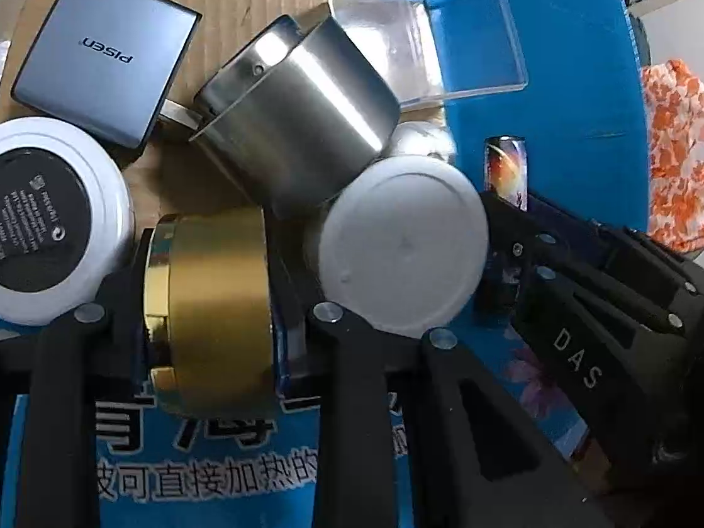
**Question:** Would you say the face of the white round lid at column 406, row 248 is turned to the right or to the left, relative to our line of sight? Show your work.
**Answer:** Normal (right, down, forward): (0.31, 0.21, -0.93)
Result: Right

